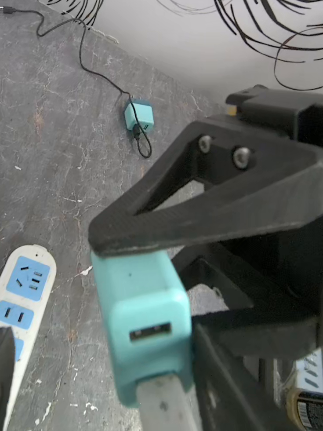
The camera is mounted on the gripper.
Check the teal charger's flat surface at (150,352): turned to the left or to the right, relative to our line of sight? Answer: To the right
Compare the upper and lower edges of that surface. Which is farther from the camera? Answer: The lower edge
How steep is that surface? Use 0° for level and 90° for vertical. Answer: 51 degrees
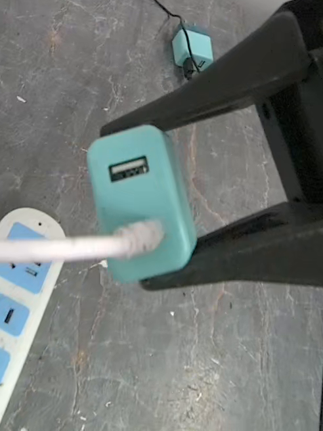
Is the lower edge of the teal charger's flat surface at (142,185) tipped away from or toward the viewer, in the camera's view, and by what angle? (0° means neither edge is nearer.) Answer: Away from the viewer by 2 degrees
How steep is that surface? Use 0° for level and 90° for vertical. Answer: 42 degrees
